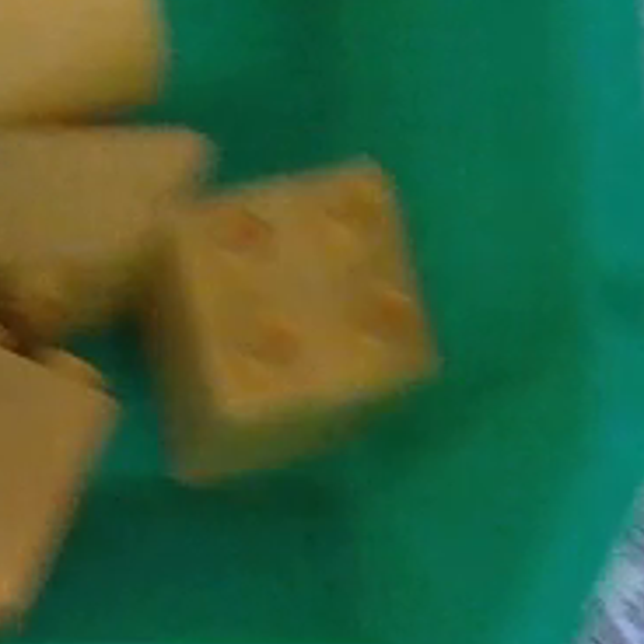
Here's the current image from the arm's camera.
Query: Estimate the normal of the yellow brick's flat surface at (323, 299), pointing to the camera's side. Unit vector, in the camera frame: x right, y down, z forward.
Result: [0.21, -0.31, -0.93]
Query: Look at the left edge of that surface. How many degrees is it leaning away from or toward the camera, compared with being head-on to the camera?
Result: toward by 13 deg
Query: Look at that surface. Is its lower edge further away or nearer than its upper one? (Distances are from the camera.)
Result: nearer
